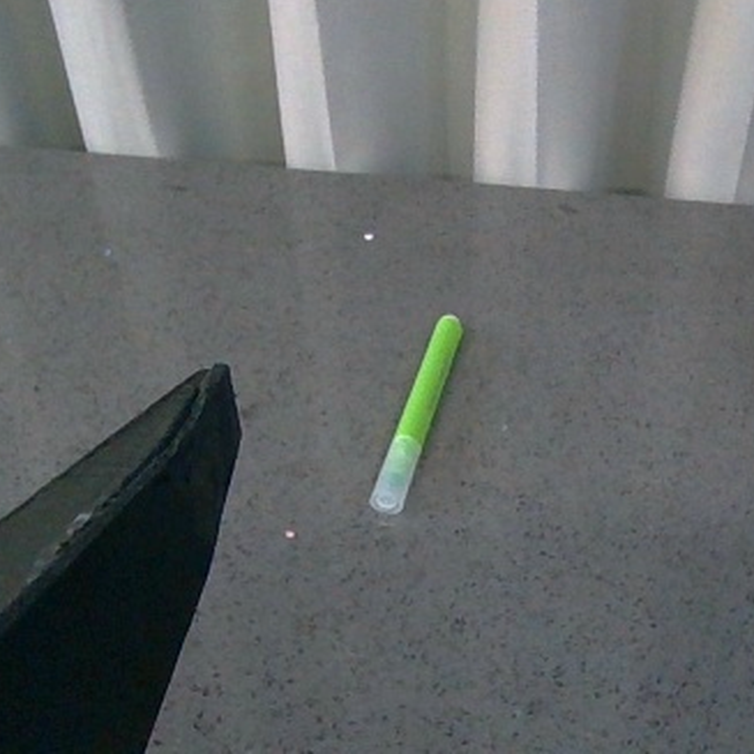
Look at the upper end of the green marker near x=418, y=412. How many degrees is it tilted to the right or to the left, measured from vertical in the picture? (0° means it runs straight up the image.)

To the right by 20 degrees.

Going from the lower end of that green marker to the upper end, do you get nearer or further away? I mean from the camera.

Further away.

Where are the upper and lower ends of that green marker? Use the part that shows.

x=453, y=316 and x=381, y=513

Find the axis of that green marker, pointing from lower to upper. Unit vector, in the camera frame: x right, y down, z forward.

(0.29, -0.67, 0.68)

